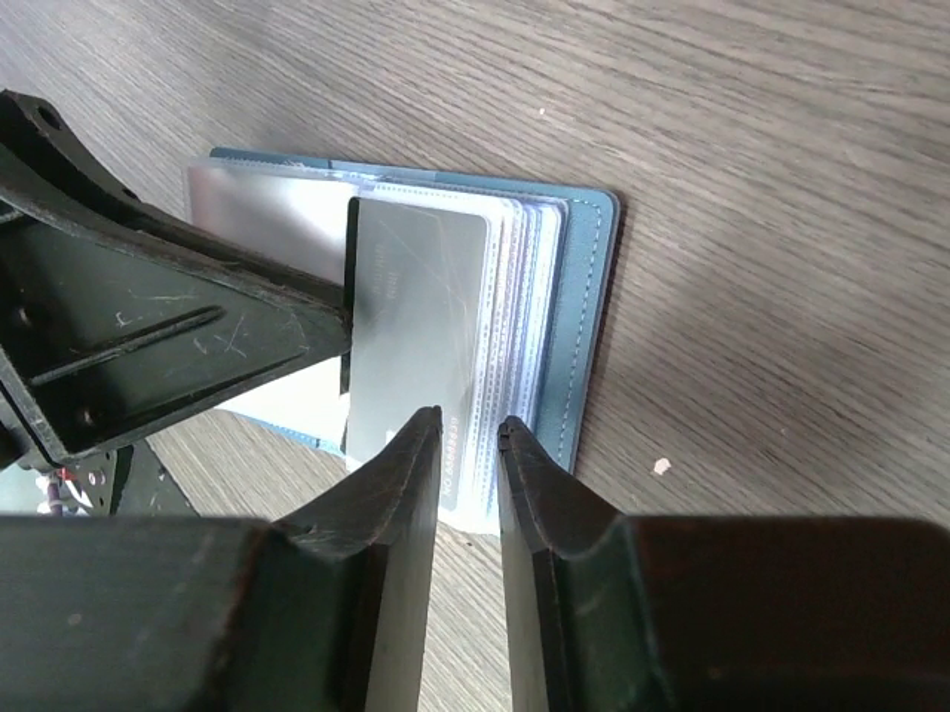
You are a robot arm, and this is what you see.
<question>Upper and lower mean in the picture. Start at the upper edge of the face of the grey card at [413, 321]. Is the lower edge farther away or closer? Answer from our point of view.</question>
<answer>Farther away</answer>
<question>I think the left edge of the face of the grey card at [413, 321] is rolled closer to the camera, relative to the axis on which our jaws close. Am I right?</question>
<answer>No</answer>
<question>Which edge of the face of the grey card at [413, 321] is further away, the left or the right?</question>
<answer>Left</answer>
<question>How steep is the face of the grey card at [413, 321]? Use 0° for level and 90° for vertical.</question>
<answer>2°</answer>
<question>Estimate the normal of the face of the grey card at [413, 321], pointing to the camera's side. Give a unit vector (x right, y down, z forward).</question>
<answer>[-0.59, 0.19, -0.78]</answer>
